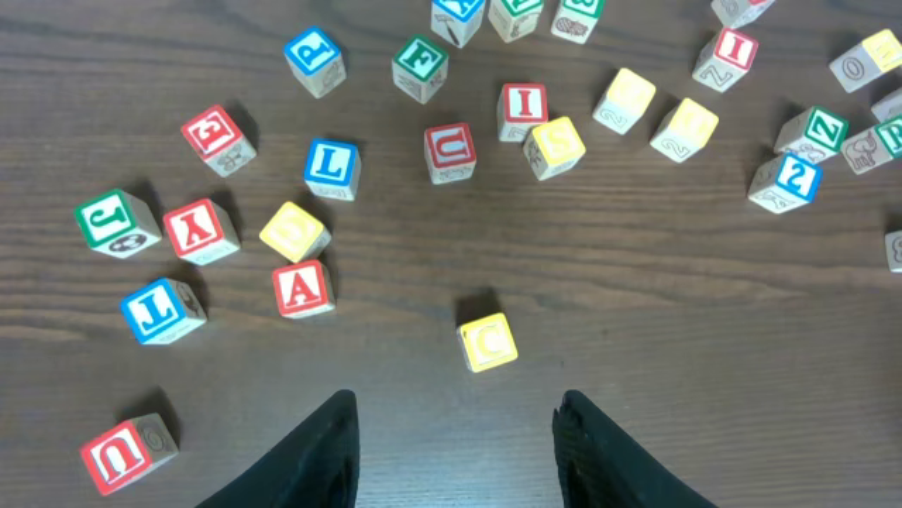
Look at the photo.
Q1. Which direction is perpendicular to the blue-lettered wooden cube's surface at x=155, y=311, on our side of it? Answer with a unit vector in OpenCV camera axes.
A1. (0.08, -0.20, -0.98)

